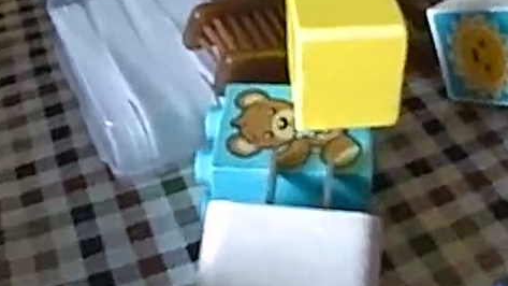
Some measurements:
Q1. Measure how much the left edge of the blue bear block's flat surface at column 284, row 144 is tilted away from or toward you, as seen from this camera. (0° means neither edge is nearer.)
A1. 1 degree away from me

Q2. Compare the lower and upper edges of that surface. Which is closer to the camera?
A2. the lower edge

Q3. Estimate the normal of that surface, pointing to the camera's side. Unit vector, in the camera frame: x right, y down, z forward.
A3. x=-0.05, y=-0.70, z=-0.71

